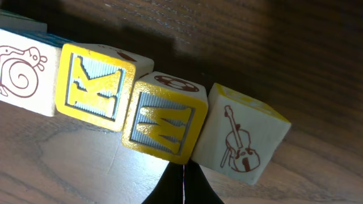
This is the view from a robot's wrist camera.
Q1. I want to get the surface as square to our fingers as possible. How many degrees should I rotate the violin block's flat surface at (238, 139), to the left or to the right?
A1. Turn it 5 degrees right.

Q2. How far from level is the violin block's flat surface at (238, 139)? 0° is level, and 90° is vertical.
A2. 3 degrees.

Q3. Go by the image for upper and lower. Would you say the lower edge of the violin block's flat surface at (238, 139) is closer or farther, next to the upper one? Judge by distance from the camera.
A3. Farther.

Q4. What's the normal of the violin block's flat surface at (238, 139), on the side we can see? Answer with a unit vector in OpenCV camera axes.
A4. [-0.09, 0.22, -0.97]

